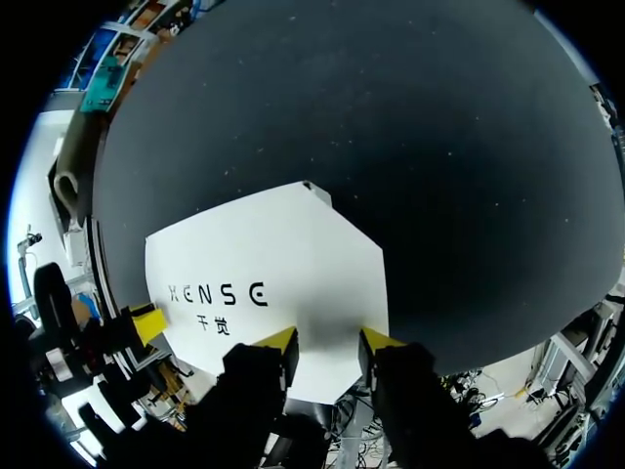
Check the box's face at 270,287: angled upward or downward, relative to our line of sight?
Down
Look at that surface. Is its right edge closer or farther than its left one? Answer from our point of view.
Closer
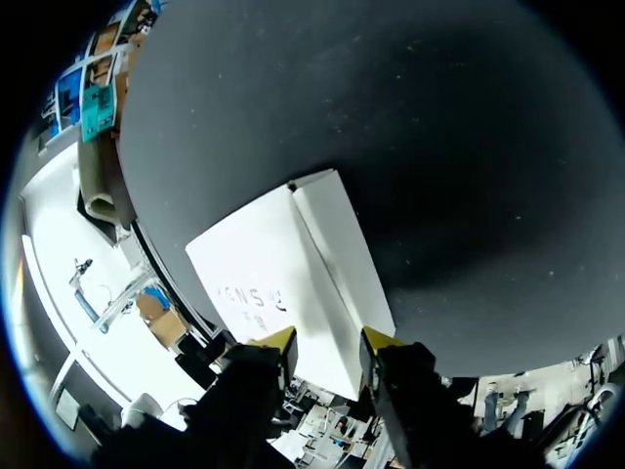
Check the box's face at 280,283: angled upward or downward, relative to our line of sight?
Down
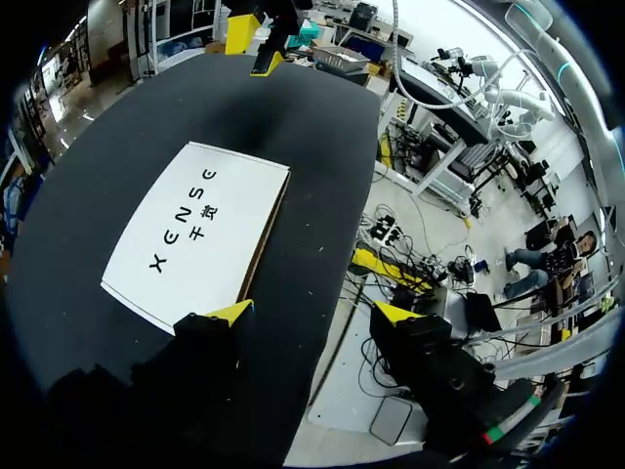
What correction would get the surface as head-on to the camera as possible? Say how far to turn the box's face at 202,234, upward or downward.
Turn it 26° down
